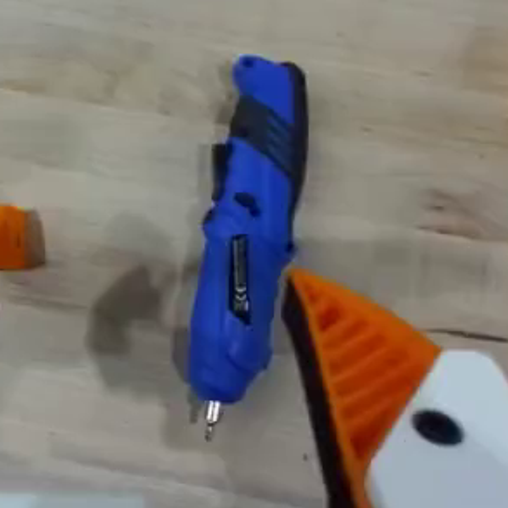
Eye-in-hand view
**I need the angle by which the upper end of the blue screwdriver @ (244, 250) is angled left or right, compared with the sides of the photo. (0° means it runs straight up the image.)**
right by 10°

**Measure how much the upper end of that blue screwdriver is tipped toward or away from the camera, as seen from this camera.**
away from the camera by 8°

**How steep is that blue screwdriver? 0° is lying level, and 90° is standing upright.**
3°

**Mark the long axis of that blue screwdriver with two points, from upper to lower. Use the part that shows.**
(278, 58) and (211, 440)

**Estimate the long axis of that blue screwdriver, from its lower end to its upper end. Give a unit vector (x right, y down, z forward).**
(0.17, -0.98, 0.12)

